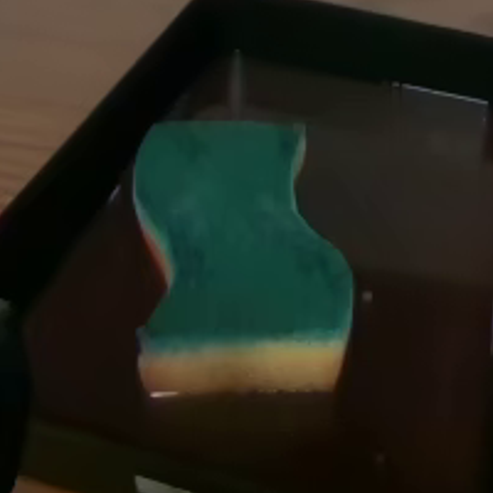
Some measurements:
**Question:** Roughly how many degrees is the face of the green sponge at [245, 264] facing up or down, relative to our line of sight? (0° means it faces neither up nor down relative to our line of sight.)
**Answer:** 43 degrees up

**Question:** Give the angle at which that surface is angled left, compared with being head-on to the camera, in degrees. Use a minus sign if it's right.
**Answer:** -2

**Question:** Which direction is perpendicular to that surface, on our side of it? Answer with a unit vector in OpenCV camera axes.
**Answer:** [0.03, -0.70, -0.72]

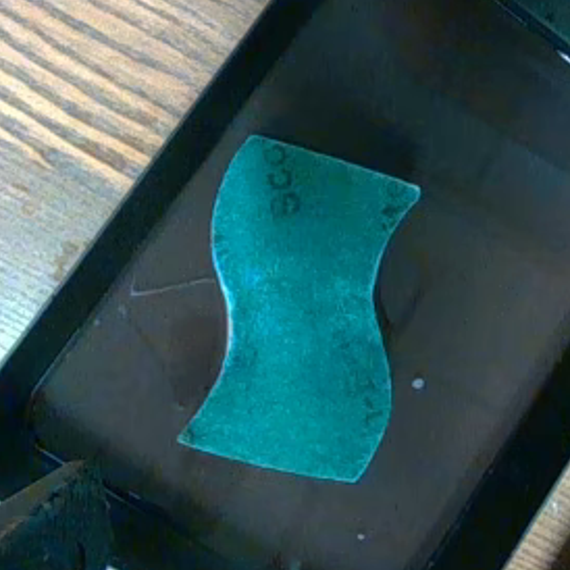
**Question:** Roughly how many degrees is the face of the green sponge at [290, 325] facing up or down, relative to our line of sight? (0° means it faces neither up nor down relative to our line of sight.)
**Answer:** 6 degrees down

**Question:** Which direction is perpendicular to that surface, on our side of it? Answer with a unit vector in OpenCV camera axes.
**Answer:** [0.04, 0.05, -1.00]

